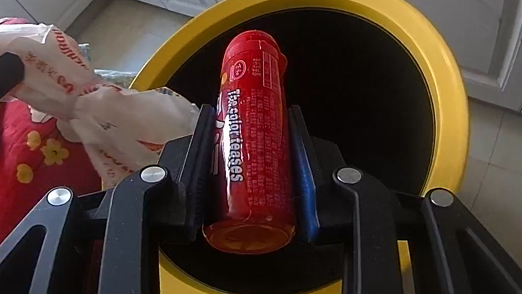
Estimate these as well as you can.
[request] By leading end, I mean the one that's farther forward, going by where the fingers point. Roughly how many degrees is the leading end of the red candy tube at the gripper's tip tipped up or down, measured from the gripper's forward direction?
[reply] 23 deg up
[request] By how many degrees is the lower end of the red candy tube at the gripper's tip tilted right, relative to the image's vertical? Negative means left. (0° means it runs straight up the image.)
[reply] 0
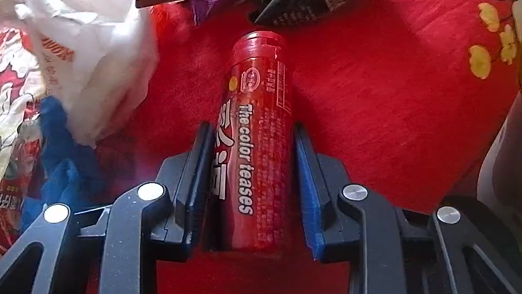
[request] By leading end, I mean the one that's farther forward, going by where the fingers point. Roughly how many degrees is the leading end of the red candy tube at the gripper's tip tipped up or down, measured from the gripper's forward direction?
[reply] 34 deg up
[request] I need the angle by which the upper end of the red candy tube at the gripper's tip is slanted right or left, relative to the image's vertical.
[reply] 4 deg right
